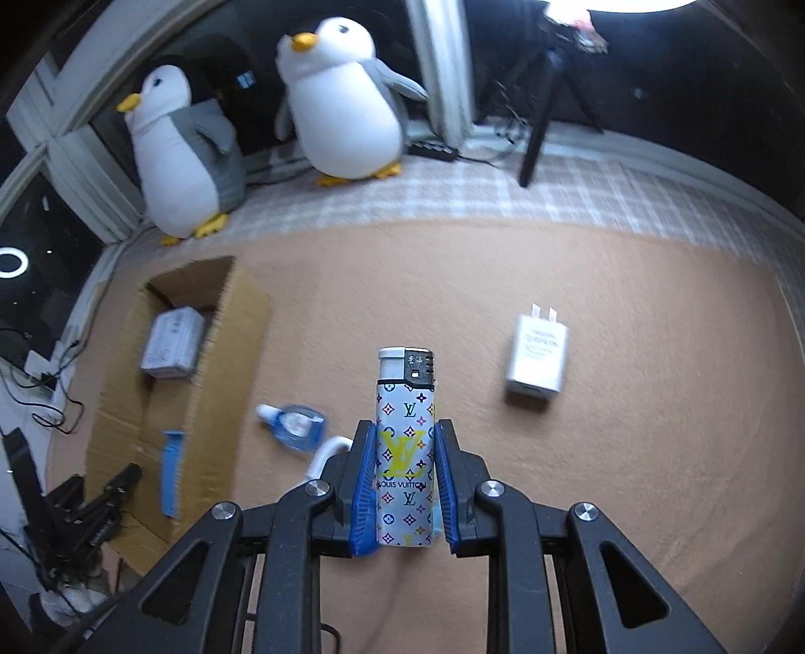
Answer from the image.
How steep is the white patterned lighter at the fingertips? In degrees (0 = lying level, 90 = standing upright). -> 14°
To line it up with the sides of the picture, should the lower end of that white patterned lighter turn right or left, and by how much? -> 0°
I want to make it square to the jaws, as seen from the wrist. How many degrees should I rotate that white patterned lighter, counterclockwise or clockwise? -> 0°
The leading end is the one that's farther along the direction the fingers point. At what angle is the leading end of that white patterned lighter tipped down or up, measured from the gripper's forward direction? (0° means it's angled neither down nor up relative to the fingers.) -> 64° up
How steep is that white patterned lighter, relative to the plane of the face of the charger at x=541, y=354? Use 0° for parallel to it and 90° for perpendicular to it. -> 12°
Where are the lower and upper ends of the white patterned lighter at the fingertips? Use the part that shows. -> x=405, y=546 and x=406, y=347
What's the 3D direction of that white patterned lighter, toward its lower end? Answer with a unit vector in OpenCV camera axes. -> (0.00, 0.96, -0.27)
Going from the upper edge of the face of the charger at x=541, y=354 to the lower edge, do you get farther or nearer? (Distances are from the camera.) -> Nearer
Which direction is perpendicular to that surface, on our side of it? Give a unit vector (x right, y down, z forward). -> (-0.19, -0.46, -0.87)
